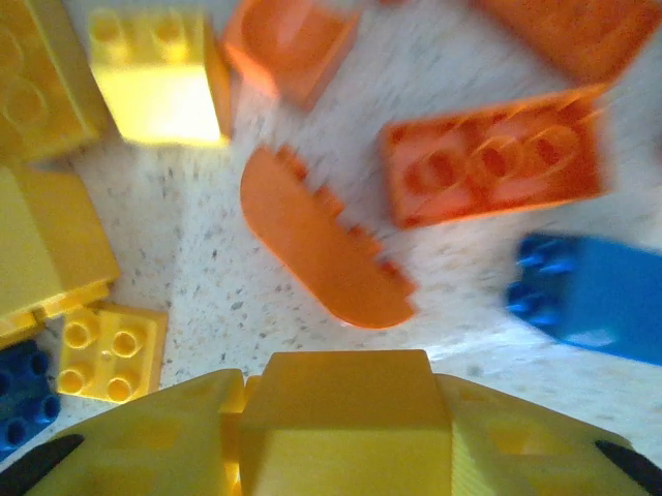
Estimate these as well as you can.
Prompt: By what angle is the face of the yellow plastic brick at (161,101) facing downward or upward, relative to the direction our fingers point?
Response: 25° down.

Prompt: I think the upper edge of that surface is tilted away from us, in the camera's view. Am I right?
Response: No.

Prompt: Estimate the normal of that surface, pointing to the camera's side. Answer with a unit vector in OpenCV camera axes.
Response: x=0.00, y=0.79, z=-0.61

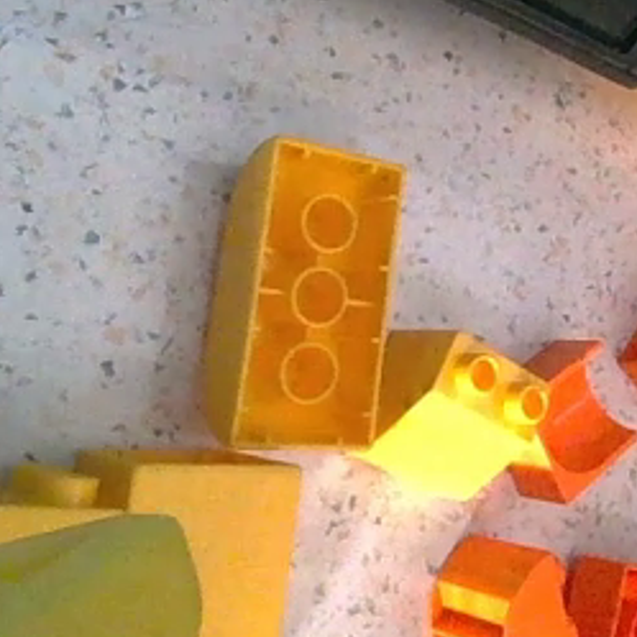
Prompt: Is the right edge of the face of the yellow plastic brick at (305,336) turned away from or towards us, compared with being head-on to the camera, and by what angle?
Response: 24° away.

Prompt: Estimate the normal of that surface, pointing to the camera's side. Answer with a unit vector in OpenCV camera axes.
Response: x=0.42, y=-0.03, z=-0.91

